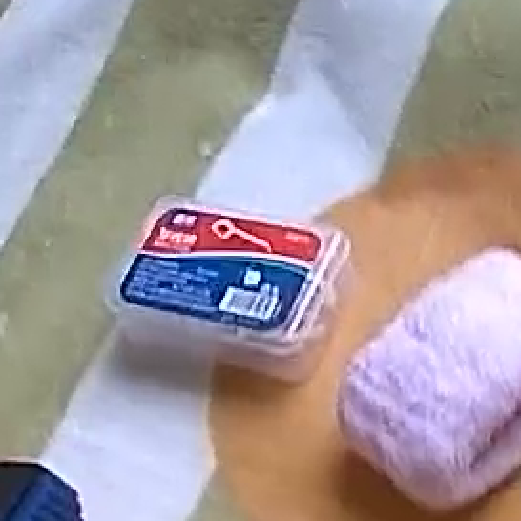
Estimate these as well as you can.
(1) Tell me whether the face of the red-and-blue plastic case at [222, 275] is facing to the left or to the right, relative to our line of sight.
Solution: left
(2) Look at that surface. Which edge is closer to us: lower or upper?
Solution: lower
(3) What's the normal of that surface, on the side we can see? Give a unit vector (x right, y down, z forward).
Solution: x=-0.25, y=-0.61, z=-0.76
